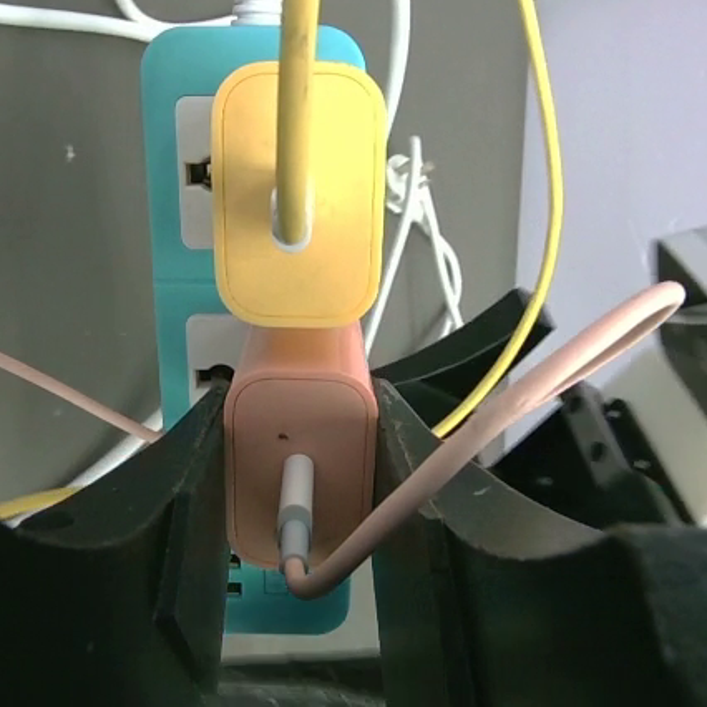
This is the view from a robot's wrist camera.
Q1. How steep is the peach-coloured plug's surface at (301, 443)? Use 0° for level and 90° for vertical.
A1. 57 deg

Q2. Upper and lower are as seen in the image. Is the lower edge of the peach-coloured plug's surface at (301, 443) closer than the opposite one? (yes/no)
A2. no

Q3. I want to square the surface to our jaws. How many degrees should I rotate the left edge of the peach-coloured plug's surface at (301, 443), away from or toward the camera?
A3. turn it toward the camera by 3 deg

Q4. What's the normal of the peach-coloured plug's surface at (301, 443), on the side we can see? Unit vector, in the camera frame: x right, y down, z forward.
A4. (0.02, 0.38, -0.92)

